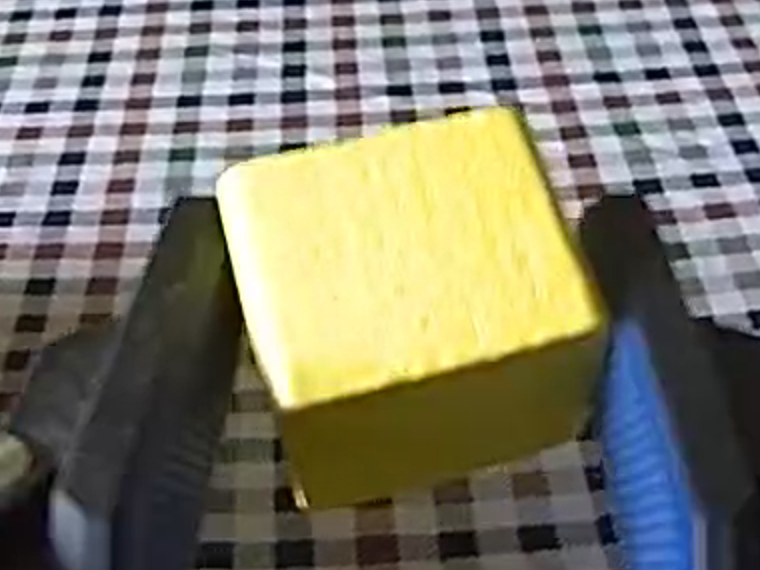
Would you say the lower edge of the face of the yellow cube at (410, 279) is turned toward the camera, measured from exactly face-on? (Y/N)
Y

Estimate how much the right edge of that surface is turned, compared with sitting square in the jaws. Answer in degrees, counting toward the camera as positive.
3

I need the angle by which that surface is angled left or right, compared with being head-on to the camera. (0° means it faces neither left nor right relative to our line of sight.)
2° left

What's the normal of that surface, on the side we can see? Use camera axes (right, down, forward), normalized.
[-0.05, -0.43, -0.90]

